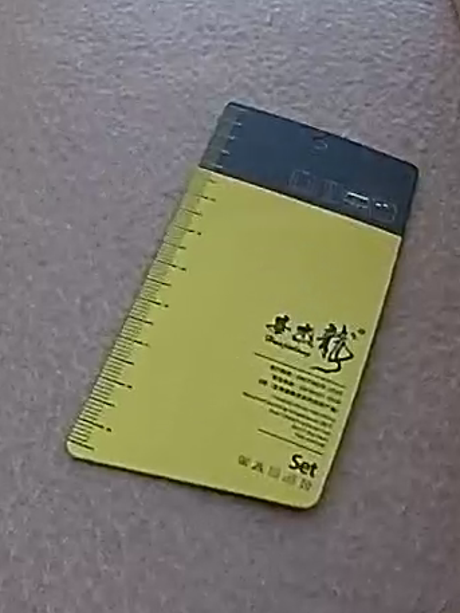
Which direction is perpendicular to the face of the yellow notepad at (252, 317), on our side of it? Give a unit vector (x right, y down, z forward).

(0.04, -0.53, -0.85)

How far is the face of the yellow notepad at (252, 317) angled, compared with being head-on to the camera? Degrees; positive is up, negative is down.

31

